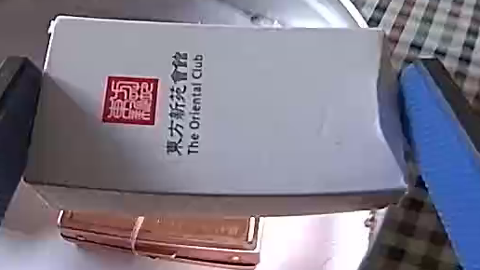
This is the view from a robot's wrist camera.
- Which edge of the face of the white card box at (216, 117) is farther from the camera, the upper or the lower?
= The upper edge
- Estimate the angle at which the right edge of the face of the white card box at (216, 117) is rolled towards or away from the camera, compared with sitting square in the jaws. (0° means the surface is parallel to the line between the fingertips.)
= Towards the camera by 2 degrees
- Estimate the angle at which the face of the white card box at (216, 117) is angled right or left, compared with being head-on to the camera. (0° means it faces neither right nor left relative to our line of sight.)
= Left by 3 degrees
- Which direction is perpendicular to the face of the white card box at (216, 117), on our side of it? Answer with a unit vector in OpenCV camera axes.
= [-0.01, -0.40, -0.92]
